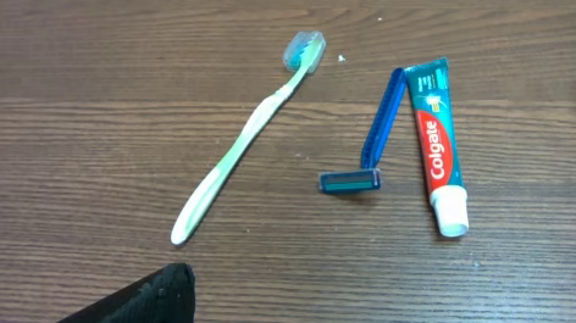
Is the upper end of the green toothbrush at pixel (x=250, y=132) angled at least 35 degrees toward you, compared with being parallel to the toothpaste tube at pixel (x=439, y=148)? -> No
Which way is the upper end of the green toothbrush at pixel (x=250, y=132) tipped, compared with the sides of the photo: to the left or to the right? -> Right
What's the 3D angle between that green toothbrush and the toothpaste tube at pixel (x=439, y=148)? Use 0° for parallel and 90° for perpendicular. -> 24 degrees
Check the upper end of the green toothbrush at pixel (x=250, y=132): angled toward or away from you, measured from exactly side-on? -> Away
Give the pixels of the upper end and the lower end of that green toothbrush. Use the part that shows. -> (x=322, y=33) and (x=170, y=242)
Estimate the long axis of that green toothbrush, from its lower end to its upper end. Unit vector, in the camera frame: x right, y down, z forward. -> [0.47, -0.78, 0.42]
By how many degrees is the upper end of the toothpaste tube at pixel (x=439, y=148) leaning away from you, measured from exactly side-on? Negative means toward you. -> 40
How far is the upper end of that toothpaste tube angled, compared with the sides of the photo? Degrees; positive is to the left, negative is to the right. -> 10
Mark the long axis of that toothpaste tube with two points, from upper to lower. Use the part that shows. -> (x=424, y=61) and (x=455, y=236)
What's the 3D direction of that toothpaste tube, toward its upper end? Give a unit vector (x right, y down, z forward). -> [0.09, -0.80, 0.59]
